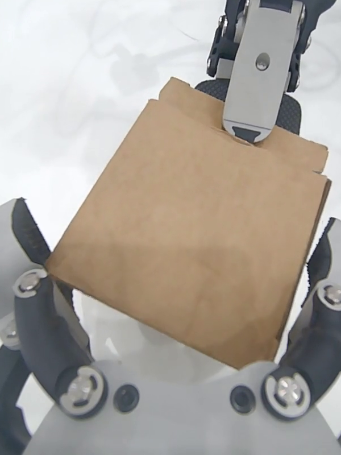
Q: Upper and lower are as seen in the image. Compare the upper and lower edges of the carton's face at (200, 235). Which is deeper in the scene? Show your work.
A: Normal (right, down, forward): (-0.01, -0.25, -0.97)
Result: Upper
